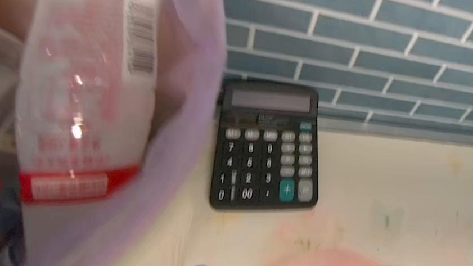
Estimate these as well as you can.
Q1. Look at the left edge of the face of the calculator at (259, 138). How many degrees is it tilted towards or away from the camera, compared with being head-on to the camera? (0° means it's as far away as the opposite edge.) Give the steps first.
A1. Normal (right, down, forward): x=0.06, y=-0.38, z=-0.92
Result: 6° towards

